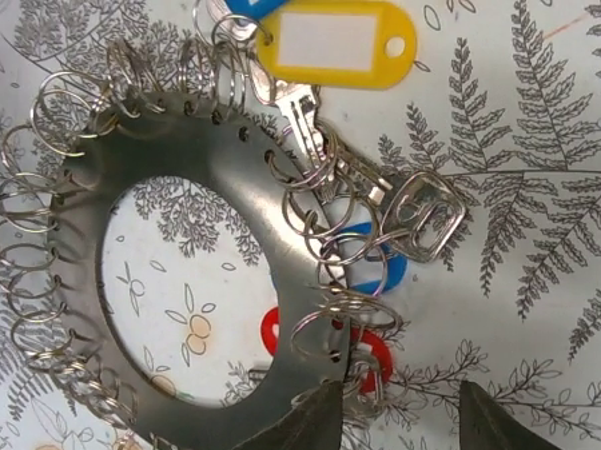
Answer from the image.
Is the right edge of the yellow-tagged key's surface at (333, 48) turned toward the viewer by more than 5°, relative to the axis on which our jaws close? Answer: Yes.
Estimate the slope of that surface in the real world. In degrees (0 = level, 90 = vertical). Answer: 3°.
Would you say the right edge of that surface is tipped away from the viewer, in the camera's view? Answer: No.
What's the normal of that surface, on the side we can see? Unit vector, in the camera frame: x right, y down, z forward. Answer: (-0.49, 0.08, -0.87)
